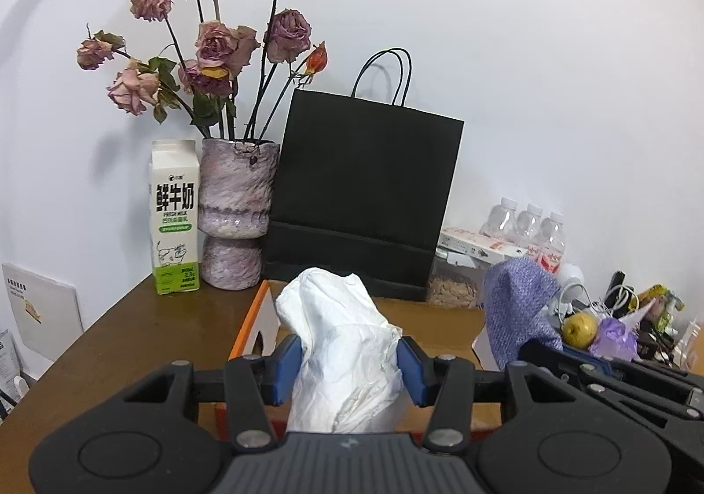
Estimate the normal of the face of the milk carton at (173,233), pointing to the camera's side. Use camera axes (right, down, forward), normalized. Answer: [0.61, 0.33, -0.72]
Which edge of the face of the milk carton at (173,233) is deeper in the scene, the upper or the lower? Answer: lower
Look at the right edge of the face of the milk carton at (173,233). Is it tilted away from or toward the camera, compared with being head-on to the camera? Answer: away
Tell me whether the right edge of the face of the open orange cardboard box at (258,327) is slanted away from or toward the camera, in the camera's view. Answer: away
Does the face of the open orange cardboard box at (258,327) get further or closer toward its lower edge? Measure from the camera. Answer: closer
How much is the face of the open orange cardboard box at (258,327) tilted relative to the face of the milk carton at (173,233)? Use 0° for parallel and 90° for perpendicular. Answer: 56°
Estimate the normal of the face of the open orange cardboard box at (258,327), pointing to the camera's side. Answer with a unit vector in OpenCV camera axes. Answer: [0.99, -0.11, 0.01]
